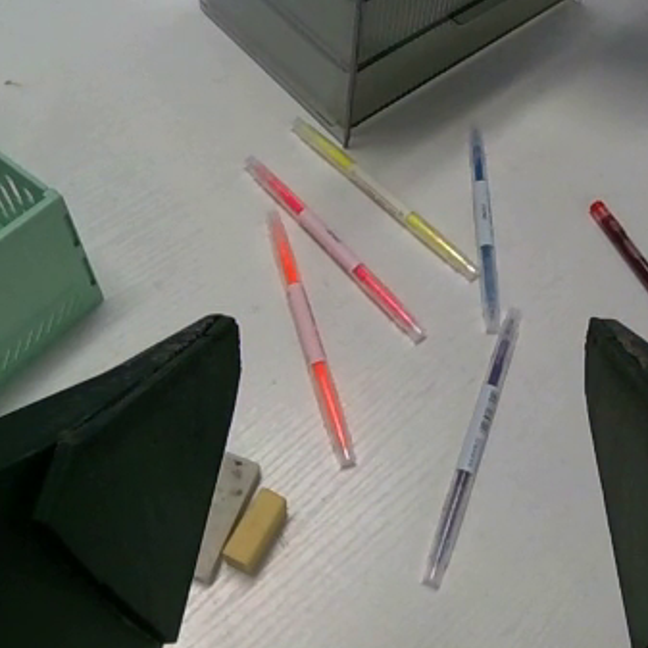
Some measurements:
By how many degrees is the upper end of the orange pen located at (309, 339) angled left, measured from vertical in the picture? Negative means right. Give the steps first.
Ends: upper (270, 212); lower (349, 467)
Result: 17
